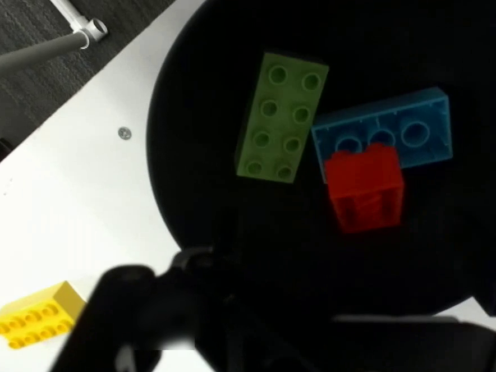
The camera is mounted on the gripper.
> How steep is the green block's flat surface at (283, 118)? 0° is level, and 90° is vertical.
6 degrees
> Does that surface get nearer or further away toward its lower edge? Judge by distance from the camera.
further away
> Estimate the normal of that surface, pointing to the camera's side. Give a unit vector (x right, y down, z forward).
[-0.04, 0.44, -0.90]
